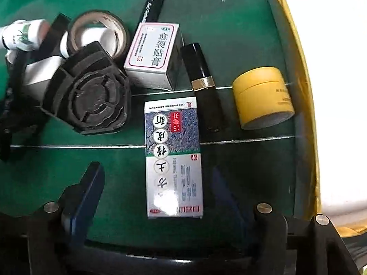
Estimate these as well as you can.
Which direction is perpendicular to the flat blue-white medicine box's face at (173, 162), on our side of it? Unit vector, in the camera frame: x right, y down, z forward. x=-0.10, y=-0.19, z=-0.98
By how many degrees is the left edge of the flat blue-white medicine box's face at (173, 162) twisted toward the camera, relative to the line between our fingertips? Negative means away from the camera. -13
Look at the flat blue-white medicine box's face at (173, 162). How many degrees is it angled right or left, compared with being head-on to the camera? 8 degrees left
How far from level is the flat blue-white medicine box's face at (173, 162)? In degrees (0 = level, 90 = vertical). 1 degree
